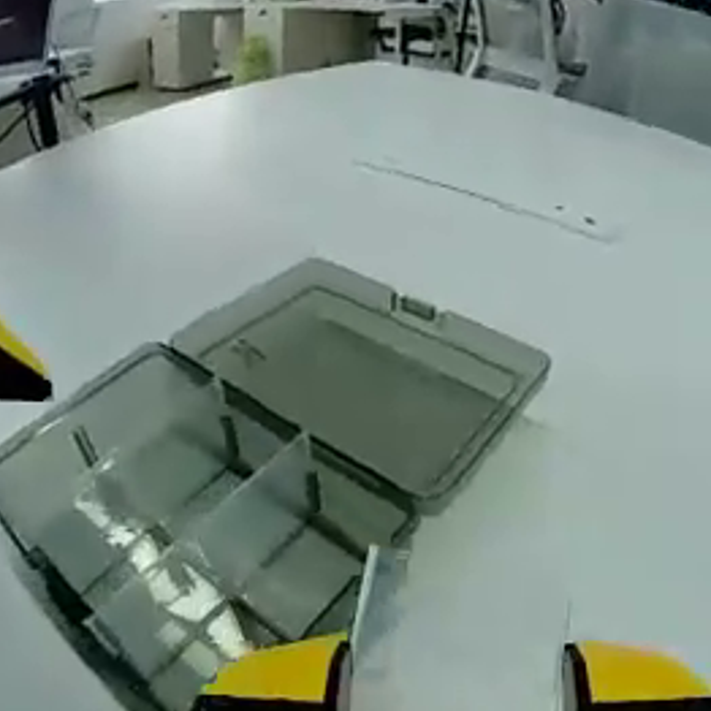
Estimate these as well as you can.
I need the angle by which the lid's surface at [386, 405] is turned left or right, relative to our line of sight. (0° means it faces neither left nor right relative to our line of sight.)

6° right

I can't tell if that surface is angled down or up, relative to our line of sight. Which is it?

up

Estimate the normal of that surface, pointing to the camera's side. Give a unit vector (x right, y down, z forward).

[0.03, -0.85, -0.52]

